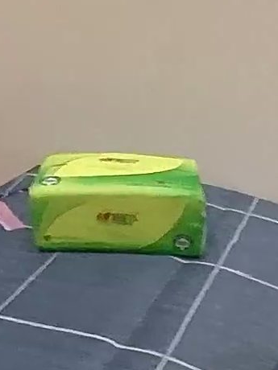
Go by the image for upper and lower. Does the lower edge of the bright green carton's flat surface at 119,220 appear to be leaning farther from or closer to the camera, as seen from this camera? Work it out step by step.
Normal (right, down, forward): [-0.02, 0.34, -0.94]
Result: farther from the camera
